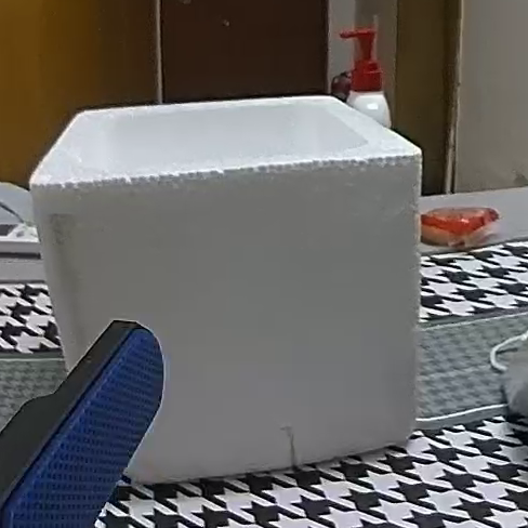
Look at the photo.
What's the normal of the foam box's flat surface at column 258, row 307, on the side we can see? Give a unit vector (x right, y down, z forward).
x=0.16, y=0.38, z=-0.91
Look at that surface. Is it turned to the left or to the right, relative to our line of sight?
Right.
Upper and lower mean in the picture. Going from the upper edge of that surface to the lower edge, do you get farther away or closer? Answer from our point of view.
Farther away.
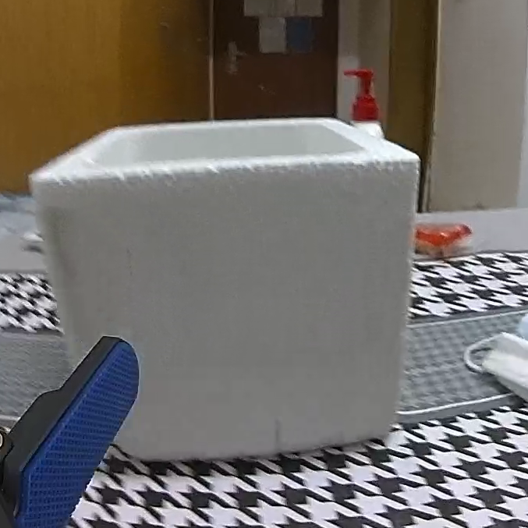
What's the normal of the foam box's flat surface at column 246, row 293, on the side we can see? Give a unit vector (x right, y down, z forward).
x=0.09, y=0.38, z=-0.92
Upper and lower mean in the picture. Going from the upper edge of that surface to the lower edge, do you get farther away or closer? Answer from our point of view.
Farther away.
